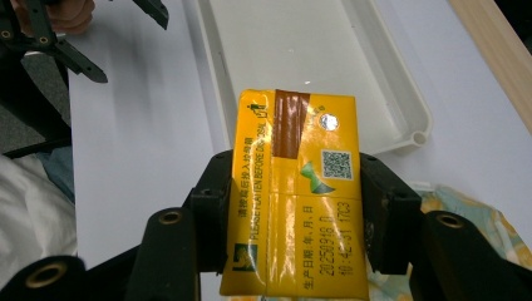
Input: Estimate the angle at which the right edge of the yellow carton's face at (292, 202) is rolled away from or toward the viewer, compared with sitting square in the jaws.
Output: 0 degrees.
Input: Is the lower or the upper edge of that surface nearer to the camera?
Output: The lower edge.
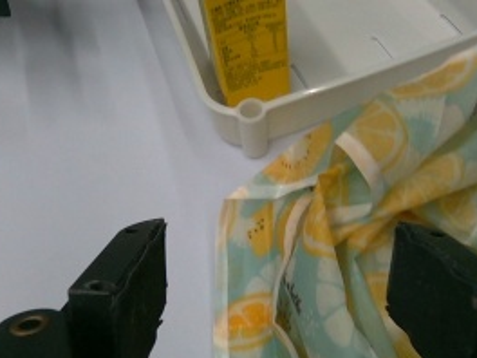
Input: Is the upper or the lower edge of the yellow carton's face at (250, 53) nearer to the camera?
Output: The upper edge.
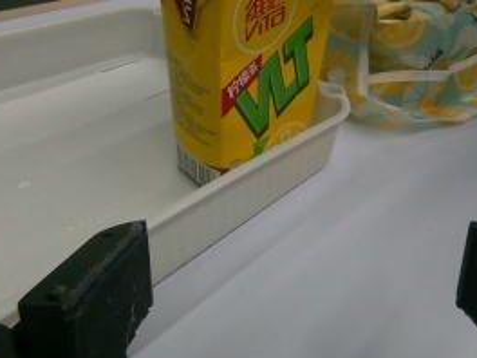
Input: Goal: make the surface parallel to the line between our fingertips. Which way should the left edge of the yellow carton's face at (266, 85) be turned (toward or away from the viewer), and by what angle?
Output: Turn it 42 degrees away from the viewer.
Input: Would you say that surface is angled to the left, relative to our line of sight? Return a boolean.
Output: False
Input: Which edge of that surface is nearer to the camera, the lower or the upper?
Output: The upper edge.
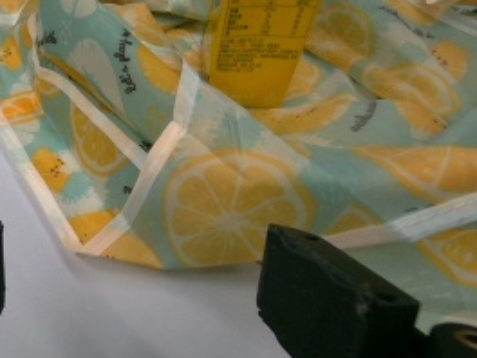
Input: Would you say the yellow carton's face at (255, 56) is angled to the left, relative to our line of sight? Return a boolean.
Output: False
